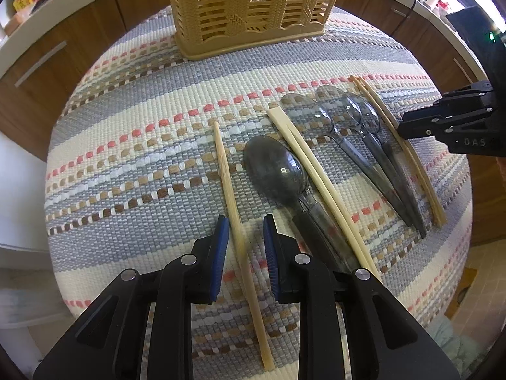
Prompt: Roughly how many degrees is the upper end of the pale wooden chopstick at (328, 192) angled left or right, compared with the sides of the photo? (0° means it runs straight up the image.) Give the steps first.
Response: Ends: upper (271, 107); lower (375, 281)
Result: 31° left

